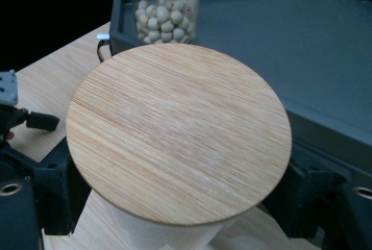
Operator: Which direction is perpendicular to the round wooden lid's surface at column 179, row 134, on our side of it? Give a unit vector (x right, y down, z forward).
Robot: [0.14, -0.56, -0.82]
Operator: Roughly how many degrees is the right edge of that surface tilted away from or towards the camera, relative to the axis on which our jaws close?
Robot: 0°
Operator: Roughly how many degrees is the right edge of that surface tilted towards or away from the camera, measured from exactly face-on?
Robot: 8° away
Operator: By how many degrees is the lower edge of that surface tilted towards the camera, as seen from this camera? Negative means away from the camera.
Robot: 32
